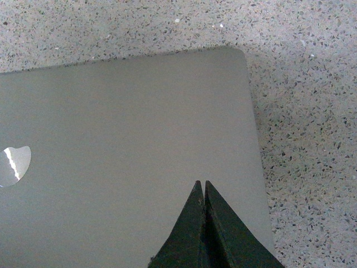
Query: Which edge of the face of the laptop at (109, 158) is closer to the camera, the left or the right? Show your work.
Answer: Normal (right, down, forward): (-0.18, -0.16, -0.97)
Result: The right edge.
